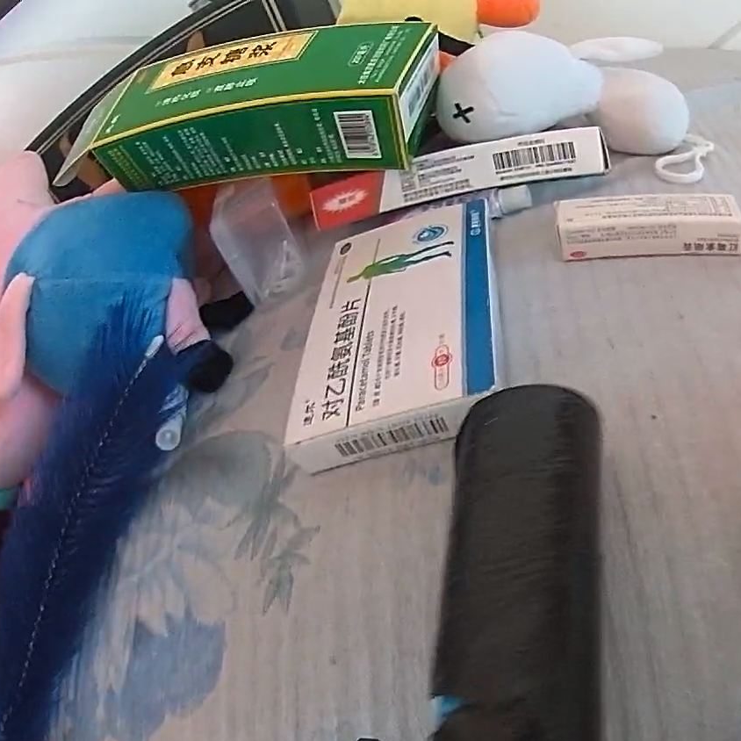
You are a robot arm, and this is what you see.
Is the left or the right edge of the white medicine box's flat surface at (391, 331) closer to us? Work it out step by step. Normal (right, down, forward): [-0.41, -0.65, -0.64]
Result: the right edge
